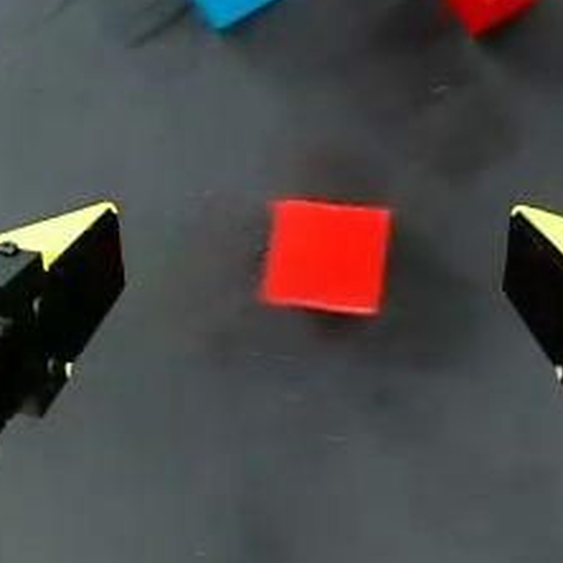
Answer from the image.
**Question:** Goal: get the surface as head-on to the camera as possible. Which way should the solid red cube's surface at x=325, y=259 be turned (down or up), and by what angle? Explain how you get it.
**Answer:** Normal (right, down, forward): x=-0.10, y=-0.02, z=-0.99
Result: Turn it down by 3 degrees

